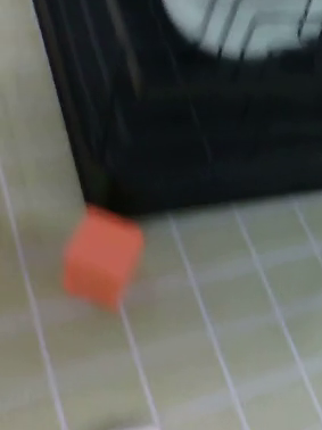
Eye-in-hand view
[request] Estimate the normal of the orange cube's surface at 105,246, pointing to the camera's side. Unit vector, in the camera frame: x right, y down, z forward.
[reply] [0.16, -0.54, -0.83]
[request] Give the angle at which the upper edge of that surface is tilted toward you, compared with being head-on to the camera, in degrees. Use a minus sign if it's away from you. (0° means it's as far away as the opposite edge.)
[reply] -30
